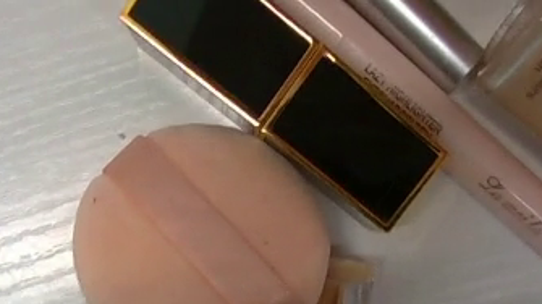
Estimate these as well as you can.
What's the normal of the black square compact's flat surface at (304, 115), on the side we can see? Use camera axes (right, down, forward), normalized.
[0.03, -0.09, -1.00]

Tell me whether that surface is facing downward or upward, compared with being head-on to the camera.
upward

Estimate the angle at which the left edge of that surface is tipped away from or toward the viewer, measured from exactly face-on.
5 degrees toward the viewer

